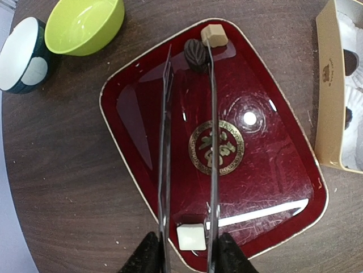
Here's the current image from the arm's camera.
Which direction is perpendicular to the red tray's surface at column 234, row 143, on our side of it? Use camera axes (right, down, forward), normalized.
x=-0.19, y=-0.02, z=-0.98
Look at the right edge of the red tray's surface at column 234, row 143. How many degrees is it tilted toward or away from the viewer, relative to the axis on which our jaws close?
9 degrees toward
